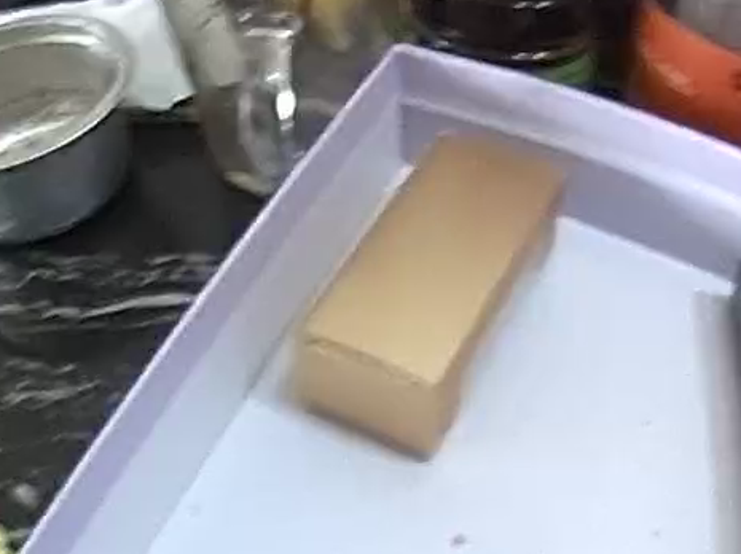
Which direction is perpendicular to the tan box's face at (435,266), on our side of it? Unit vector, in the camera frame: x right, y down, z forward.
(-0.04, -0.67, -0.74)
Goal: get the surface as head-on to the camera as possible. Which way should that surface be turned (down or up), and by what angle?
turn it 43 degrees down
